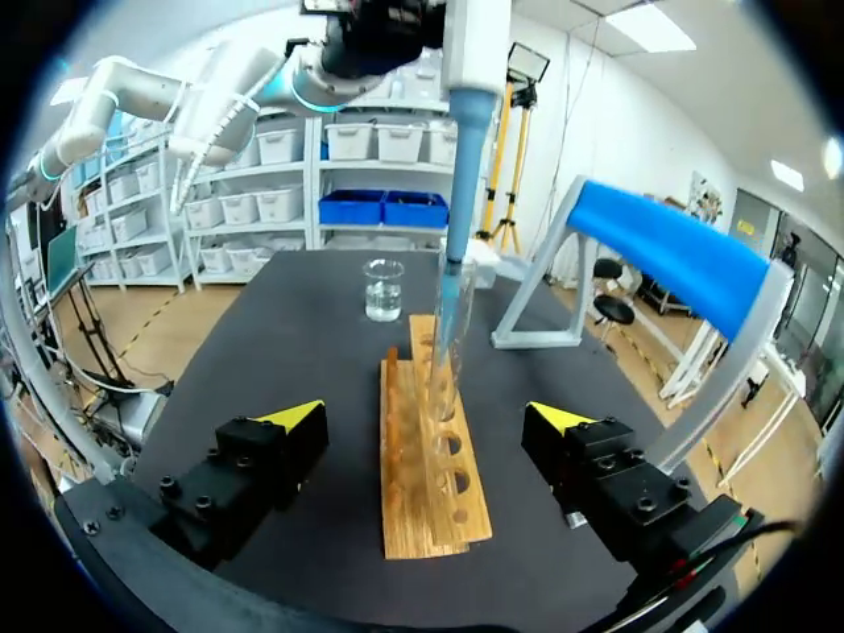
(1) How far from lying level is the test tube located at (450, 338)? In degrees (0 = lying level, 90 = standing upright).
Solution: 88°
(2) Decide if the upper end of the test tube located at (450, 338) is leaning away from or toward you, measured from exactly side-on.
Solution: toward
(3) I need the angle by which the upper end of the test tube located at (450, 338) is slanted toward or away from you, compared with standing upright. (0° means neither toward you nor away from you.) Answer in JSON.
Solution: {"direction": "toward", "degrees": 1}
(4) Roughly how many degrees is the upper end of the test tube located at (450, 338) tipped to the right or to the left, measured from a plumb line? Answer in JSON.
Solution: {"direction": "left", "degrees": 2}
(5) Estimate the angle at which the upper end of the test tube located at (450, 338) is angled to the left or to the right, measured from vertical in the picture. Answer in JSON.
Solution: {"direction": "right", "degrees": 8}
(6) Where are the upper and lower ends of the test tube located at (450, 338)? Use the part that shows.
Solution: (460, 254) and (438, 421)
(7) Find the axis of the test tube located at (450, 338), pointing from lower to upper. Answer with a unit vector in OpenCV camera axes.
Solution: x=0.04, y=-0.82, z=-0.57
